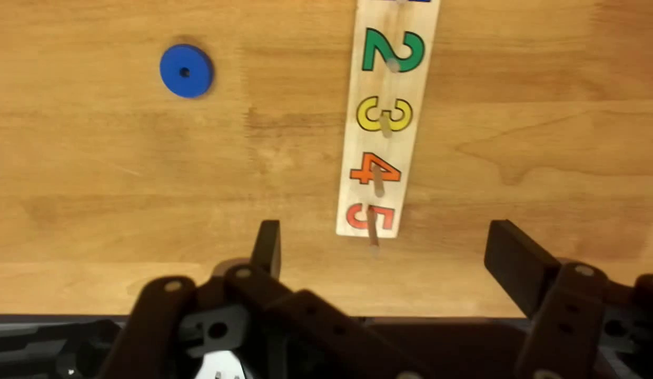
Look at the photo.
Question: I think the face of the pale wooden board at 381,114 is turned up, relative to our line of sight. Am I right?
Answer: nope

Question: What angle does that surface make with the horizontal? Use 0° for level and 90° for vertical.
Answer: 0 degrees

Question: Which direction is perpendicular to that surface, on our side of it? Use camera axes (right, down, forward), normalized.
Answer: x=-0.03, y=0.47, z=-0.88

